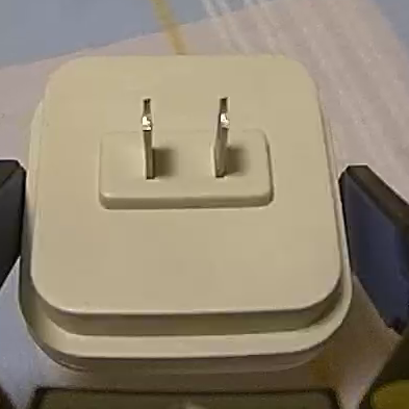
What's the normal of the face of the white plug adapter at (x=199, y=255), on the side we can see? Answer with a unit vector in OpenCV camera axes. x=0.04, y=-0.41, z=-0.91
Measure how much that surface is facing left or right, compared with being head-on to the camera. 2 degrees right
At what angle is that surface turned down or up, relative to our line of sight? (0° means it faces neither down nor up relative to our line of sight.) 20 degrees up
